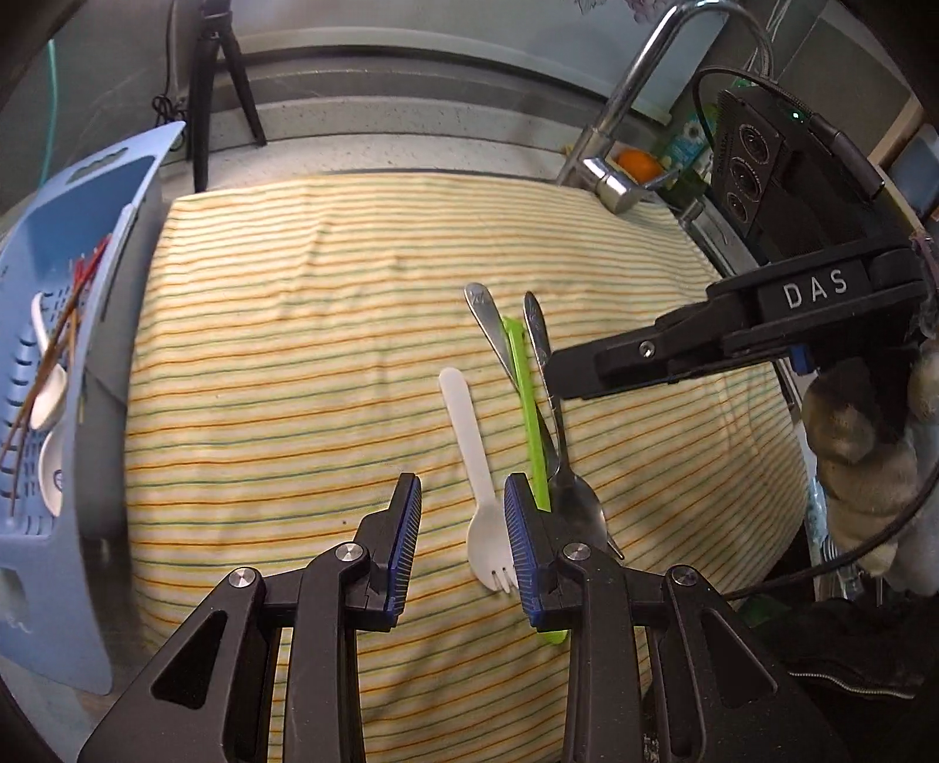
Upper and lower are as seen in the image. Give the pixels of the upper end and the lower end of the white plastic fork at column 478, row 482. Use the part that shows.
column 453, row 366 and column 503, row 597
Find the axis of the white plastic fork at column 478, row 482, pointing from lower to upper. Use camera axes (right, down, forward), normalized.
(-0.20, -0.87, 0.46)
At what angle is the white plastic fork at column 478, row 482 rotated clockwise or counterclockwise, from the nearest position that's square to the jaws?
15° CCW
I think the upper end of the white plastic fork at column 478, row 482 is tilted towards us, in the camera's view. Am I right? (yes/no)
no
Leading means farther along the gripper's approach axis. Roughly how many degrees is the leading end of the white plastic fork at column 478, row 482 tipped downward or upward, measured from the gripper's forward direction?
48° up
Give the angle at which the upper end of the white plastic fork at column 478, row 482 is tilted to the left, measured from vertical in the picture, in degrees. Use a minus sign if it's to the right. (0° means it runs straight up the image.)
12
